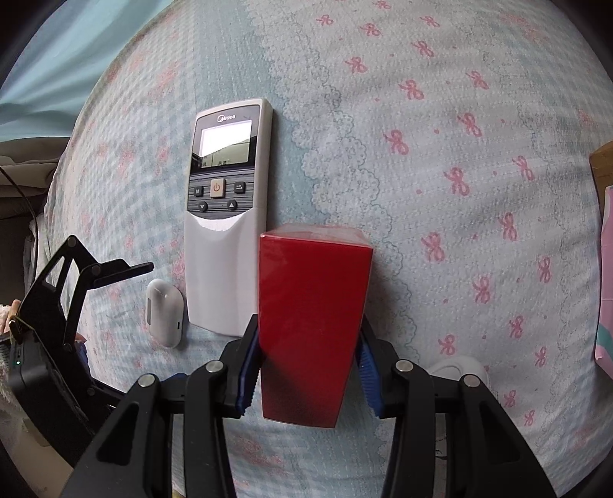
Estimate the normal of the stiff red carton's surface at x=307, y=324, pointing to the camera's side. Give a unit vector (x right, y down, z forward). [-0.11, 0.19, -0.97]
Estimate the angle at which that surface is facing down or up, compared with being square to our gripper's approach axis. 1° up.
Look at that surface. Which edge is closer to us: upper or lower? The upper edge.
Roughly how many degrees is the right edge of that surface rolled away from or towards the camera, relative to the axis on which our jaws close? 6° towards the camera.
